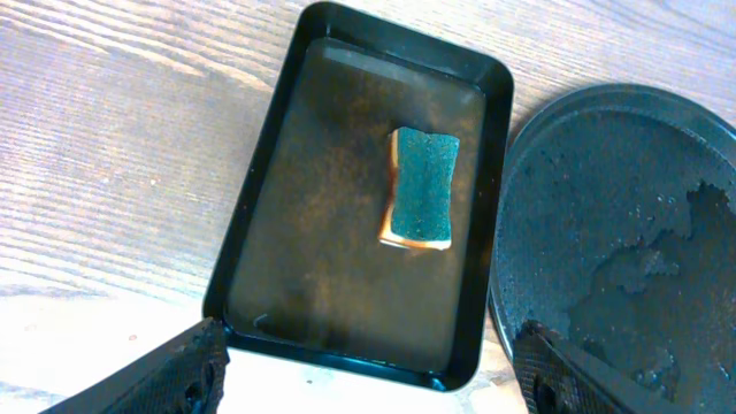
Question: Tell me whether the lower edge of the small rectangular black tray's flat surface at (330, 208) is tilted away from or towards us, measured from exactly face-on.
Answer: Towards.

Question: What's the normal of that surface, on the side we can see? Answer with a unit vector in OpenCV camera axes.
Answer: (0.19, -0.24, -0.95)

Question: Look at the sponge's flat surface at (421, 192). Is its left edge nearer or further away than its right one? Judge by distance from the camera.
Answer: Nearer.

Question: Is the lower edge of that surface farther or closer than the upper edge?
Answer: Closer.

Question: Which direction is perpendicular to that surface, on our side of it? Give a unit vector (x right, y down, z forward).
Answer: (0.14, -0.24, -0.96)

